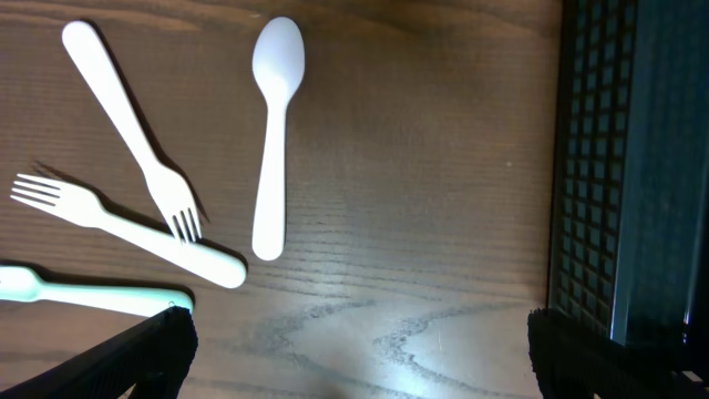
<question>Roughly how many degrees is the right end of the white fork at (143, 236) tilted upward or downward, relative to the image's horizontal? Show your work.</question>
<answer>Ends: right (243, 280); left (14, 179)
Result: downward by 24 degrees</answer>
